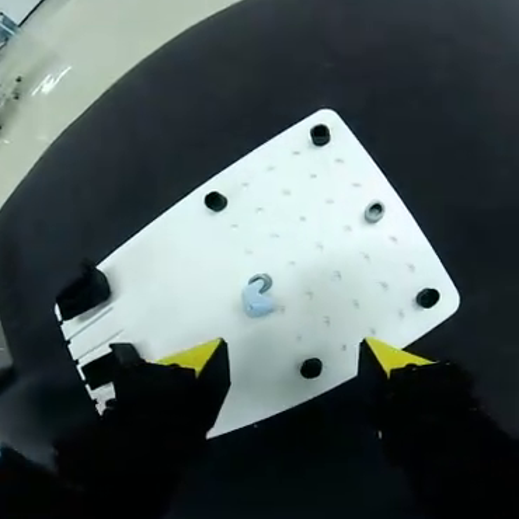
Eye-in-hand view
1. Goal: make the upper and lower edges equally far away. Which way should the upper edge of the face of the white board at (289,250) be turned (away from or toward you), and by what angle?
turn it toward me by 7 deg
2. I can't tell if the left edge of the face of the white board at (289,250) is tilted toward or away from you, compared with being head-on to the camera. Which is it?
away
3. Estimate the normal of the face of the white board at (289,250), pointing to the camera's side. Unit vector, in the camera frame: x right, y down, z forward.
[-0.27, -0.08, -0.96]
